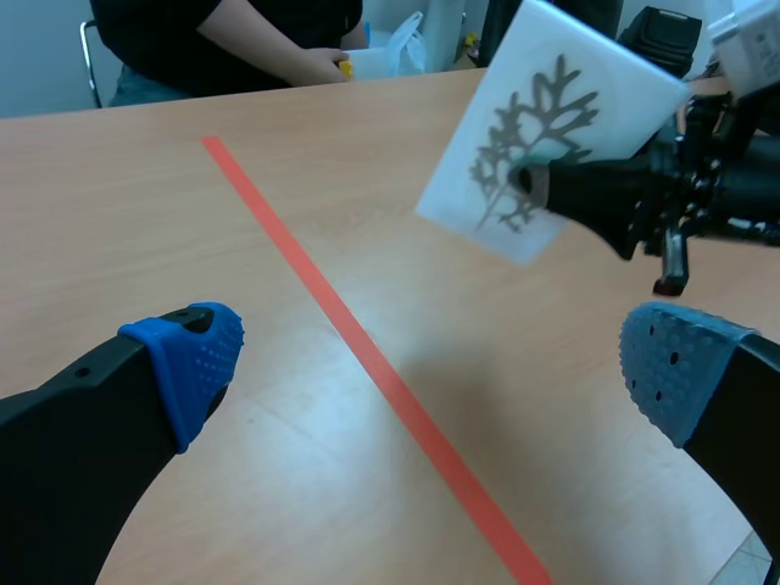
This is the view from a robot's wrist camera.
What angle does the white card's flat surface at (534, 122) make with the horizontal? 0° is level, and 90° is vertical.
88°
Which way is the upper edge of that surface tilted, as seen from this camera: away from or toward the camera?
toward
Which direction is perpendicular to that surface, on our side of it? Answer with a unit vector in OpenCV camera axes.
(-0.28, 0.65, -0.71)
